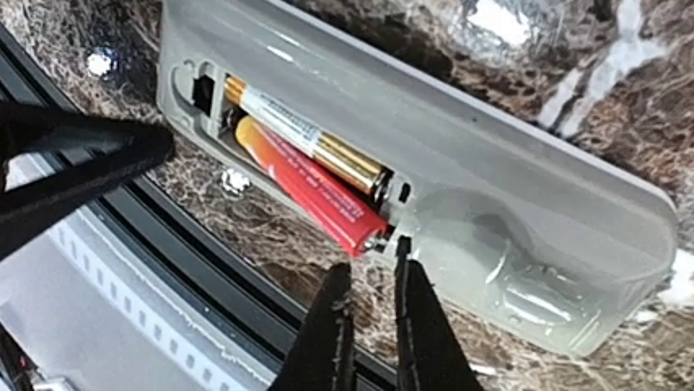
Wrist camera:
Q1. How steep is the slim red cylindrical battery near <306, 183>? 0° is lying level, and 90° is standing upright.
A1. 12 degrees.

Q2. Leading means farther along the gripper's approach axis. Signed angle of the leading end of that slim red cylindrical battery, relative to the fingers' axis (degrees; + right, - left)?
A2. -49

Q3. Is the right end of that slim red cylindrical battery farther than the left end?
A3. No.

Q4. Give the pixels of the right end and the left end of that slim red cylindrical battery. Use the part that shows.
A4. <376, 242> and <238, 122>

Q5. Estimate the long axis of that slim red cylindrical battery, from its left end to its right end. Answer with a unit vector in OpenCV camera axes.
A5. x=0.72, y=0.60, z=-0.35

